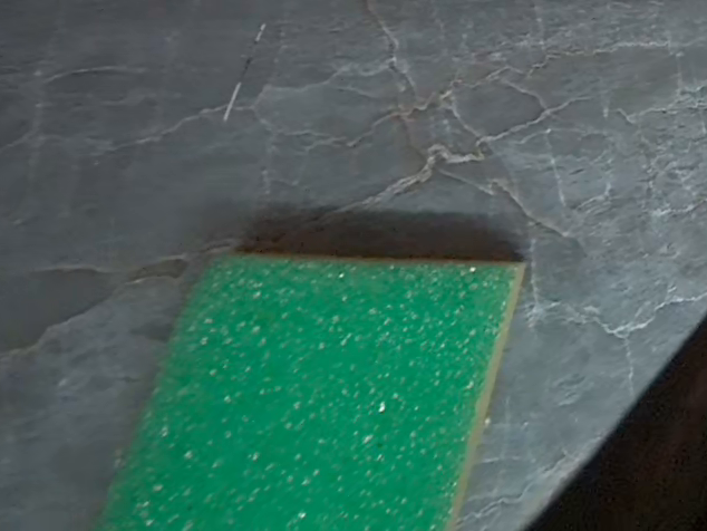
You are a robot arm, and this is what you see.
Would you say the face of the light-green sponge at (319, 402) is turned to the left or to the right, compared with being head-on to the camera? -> to the left
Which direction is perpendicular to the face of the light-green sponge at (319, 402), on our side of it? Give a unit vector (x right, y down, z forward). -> x=-0.19, y=0.06, z=-0.98
